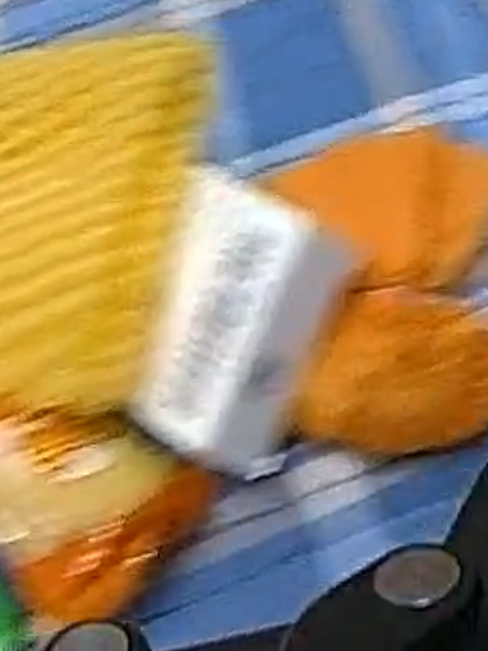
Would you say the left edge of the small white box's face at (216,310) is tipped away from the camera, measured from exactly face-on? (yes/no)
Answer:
yes
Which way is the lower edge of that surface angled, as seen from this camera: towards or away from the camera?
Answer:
towards
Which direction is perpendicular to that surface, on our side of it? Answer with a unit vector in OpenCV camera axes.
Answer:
x=-0.54, y=-0.24, z=-0.81
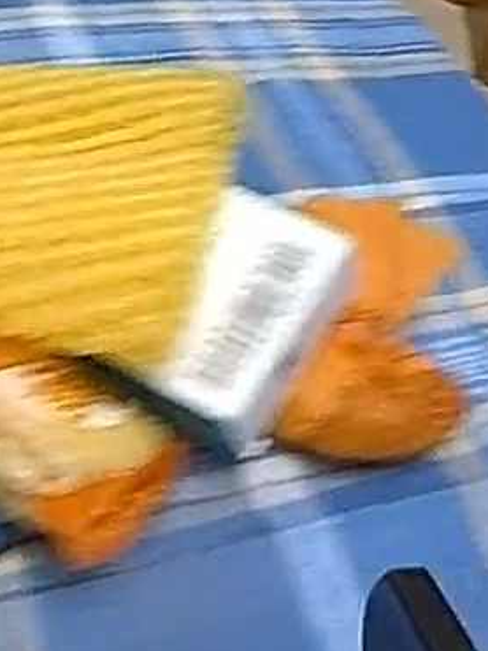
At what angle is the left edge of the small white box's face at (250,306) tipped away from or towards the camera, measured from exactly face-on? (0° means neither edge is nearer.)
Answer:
3 deg away
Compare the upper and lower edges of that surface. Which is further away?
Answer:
upper
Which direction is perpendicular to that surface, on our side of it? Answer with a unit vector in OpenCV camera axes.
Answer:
x=-0.06, y=-0.43, z=-0.90
